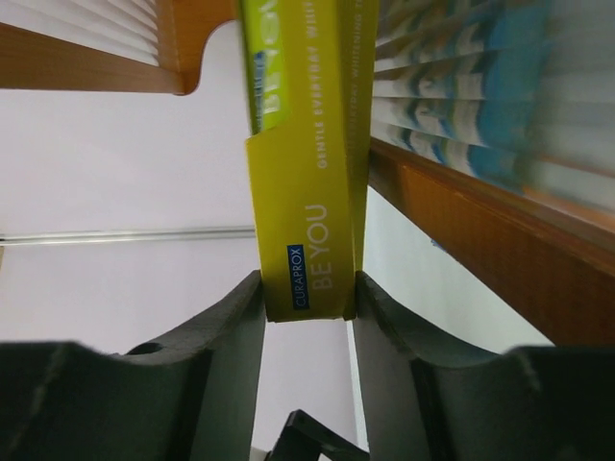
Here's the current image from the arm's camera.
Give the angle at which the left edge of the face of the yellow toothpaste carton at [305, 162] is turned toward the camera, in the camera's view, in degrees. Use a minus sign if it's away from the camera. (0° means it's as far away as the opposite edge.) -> 1
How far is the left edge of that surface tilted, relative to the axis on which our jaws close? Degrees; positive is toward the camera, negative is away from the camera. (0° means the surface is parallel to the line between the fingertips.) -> 2
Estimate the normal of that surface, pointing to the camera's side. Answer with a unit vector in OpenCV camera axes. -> (0.02, 0.27, -0.96)
